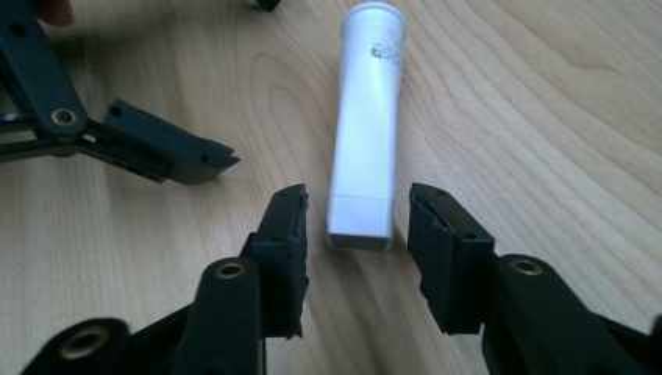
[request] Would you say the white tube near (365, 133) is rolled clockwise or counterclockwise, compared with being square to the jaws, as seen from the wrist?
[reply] CW.
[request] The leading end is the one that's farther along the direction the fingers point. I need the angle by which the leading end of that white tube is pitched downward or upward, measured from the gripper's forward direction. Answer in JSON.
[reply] {"direction": "up", "degrees": 51}
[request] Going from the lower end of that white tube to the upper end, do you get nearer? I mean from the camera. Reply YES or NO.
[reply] NO
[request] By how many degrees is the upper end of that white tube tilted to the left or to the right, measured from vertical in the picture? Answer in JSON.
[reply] {"direction": "right", "degrees": 5}
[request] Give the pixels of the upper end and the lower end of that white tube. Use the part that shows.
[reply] (377, 3) and (354, 250)
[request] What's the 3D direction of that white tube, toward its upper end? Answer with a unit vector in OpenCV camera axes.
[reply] x=0.12, y=-0.92, z=0.38
